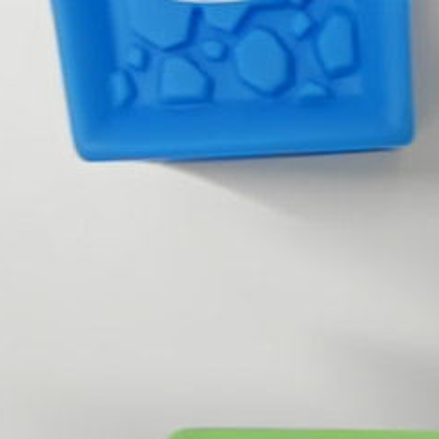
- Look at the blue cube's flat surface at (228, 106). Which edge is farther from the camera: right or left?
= The left edge.
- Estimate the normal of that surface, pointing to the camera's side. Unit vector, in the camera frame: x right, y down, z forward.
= (-0.18, 0.04, -0.98)
